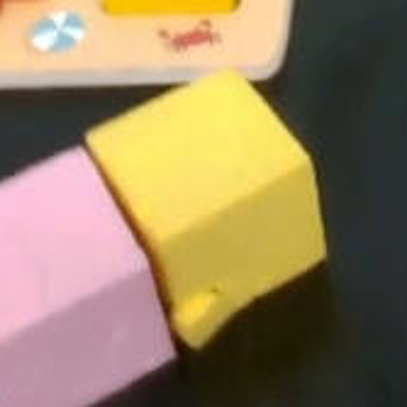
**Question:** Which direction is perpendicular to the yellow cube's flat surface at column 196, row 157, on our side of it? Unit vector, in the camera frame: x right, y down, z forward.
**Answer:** (-0.09, -0.58, -0.81)

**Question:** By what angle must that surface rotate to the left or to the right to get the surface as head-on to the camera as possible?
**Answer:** turn it right by 7°

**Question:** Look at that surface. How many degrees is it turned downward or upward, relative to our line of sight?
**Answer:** up by 37°

